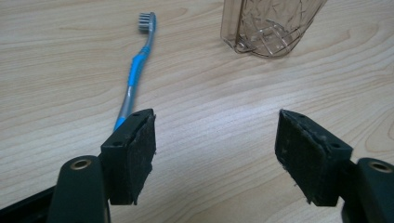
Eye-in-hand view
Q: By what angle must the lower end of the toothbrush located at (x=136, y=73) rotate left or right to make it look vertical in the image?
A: Turn it 17° right.
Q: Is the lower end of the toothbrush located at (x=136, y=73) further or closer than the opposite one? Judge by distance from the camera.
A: Closer.
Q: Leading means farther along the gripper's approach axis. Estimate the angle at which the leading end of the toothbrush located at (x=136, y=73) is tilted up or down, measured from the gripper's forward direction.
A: 40° up.
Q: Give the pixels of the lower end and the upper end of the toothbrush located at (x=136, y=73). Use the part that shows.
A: (x=119, y=131) and (x=154, y=13)
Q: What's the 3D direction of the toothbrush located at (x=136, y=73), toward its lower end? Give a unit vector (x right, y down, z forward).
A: x=-0.06, y=0.85, z=-0.53
